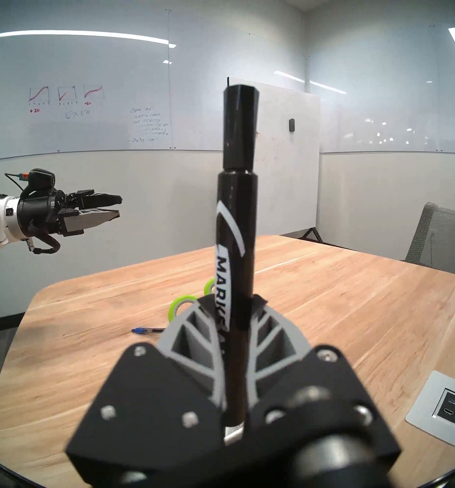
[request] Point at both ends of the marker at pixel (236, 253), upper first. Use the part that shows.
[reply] (237, 85) and (234, 426)
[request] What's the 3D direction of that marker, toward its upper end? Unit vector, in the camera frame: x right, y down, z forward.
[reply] (0.00, -0.98, -0.22)
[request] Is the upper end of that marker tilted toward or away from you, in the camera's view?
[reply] Toward me
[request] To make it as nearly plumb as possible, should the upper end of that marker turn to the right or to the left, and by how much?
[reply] Turn it 2° to the left
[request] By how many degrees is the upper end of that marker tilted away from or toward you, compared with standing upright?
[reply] 4° away from me
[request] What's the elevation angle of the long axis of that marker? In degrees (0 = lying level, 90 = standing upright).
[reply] 85°
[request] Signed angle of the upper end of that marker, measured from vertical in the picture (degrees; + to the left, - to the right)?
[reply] -1
